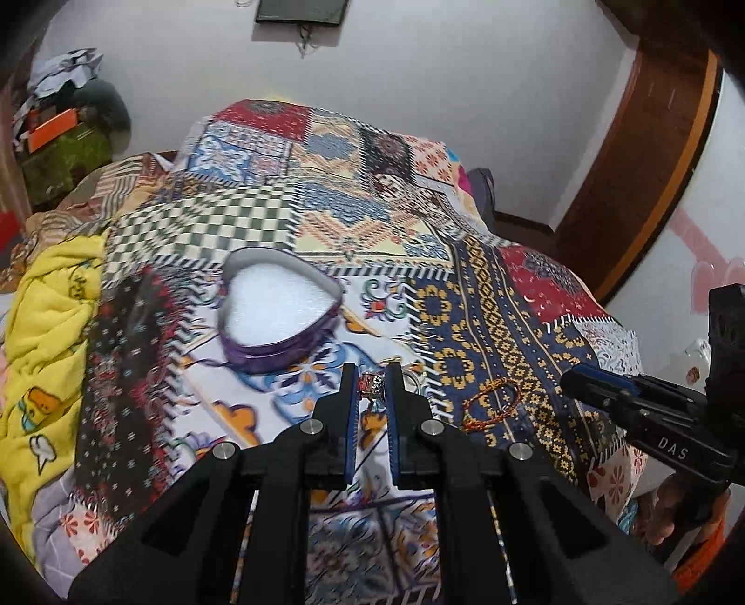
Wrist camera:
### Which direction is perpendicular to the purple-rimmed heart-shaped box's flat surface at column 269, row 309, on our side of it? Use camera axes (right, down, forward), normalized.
x=0.28, y=-0.63, z=-0.72

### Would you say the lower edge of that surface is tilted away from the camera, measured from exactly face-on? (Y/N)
N

